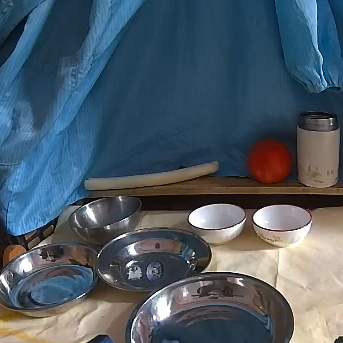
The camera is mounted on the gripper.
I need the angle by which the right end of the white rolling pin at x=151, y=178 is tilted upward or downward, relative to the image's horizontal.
7° upward
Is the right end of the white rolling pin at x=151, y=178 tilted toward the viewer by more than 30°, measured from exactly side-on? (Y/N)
N
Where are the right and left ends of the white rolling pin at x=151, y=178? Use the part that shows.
x=219, y=171 and x=84, y=188
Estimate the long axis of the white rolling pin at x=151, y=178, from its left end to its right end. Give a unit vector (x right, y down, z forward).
(0.98, -0.11, -0.18)
